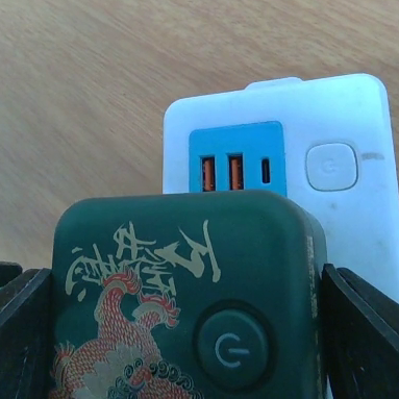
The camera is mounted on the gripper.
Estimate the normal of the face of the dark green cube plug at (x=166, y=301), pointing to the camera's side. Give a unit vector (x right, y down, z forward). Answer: (-0.32, -0.08, -0.94)
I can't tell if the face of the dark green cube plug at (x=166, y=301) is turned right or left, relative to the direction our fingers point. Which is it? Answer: left
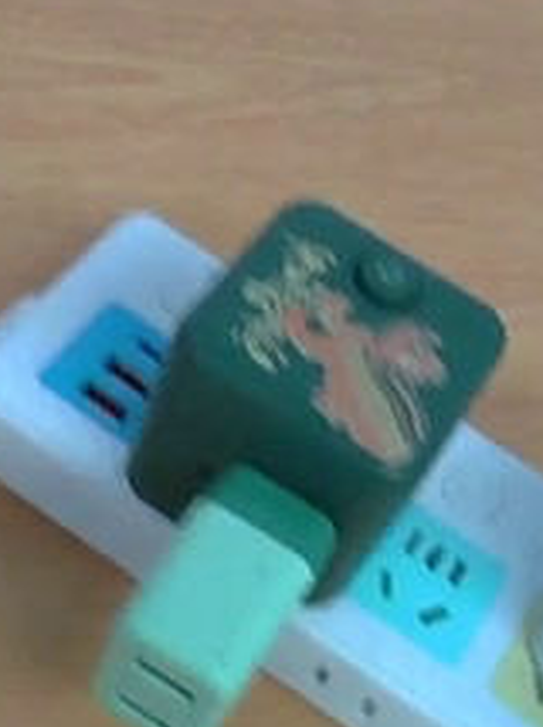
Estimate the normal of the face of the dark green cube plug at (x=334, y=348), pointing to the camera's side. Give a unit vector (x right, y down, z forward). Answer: (0.26, -0.59, -0.77)
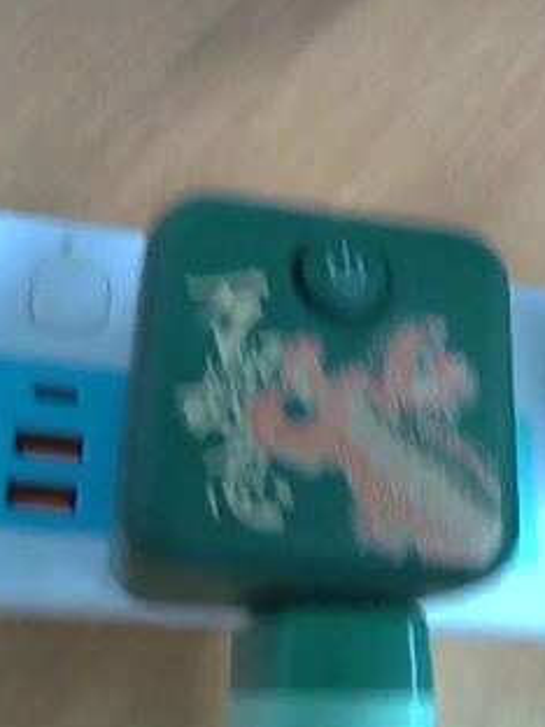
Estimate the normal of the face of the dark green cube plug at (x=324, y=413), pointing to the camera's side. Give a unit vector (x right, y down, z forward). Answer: (0.19, -0.33, -0.92)
